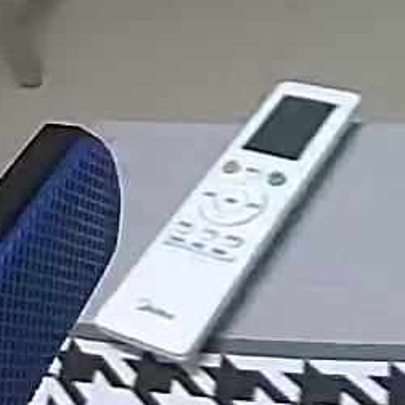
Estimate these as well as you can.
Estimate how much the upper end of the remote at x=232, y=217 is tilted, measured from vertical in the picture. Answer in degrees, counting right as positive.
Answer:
37
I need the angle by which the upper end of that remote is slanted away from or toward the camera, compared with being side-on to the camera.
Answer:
Away by 36°.
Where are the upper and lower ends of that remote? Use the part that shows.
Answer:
x=336, y=78 and x=129, y=355
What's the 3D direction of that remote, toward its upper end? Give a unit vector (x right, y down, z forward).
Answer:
x=0.51, y=-0.65, z=0.56
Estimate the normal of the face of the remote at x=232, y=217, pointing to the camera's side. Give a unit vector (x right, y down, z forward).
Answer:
x=-0.20, y=-0.73, z=-0.66
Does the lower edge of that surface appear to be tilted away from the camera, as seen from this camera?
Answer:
No.
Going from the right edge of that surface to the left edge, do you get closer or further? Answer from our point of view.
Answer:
Further.
